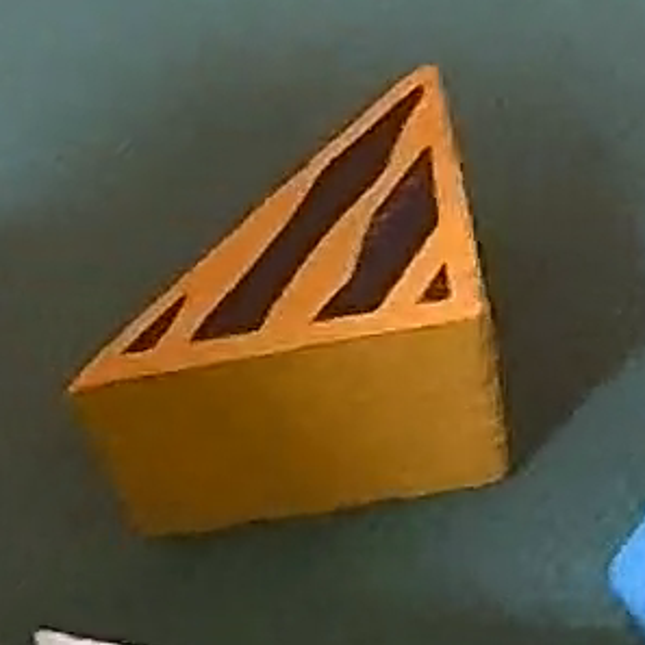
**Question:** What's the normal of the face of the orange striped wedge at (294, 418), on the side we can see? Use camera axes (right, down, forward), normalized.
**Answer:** x=0.06, y=0.72, z=-0.69

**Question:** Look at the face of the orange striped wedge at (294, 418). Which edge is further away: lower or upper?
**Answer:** the lower edge

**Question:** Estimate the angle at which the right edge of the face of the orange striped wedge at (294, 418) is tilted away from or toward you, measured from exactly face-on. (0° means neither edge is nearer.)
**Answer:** away from me by 4°

